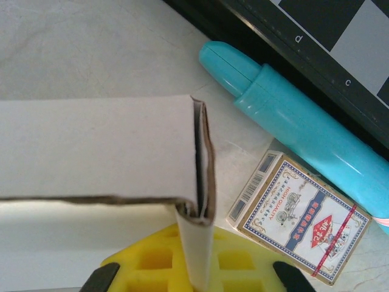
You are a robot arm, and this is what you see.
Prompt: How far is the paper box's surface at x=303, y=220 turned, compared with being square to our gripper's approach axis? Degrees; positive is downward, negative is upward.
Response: -23

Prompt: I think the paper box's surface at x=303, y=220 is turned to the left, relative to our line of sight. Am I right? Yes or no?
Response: no

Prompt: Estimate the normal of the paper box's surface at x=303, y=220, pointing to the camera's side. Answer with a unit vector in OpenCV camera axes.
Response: (0.18, 0.05, -0.98)

